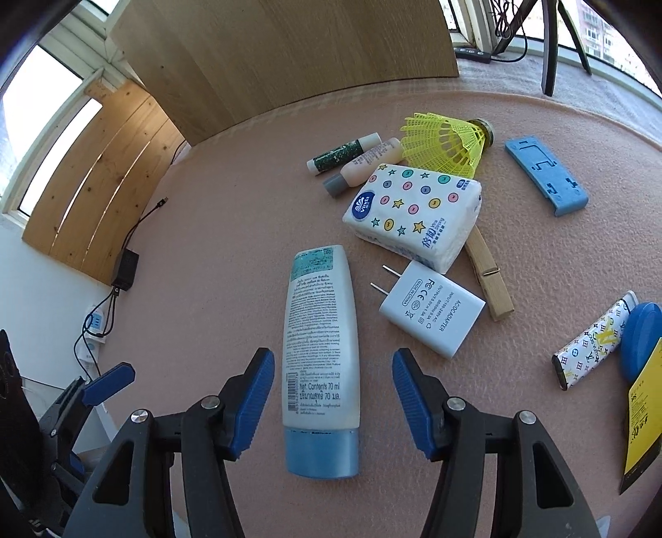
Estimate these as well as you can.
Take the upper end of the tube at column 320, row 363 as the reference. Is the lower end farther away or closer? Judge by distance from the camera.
closer
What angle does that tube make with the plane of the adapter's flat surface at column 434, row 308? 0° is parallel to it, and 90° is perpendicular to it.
4°
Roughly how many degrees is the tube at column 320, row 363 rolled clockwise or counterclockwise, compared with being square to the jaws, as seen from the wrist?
2° counterclockwise
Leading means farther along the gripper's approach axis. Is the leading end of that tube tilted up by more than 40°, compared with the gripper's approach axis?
yes
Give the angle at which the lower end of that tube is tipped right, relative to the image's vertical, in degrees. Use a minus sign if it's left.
1
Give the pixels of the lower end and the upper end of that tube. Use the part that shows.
column 322, row 479 and column 320, row 245
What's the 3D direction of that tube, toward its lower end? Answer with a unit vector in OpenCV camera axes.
x=0.02, y=0.88, z=-0.48
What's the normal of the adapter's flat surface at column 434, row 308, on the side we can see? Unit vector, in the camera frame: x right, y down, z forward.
x=-0.41, y=-0.37, z=-0.83
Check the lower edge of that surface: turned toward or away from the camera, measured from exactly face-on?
toward
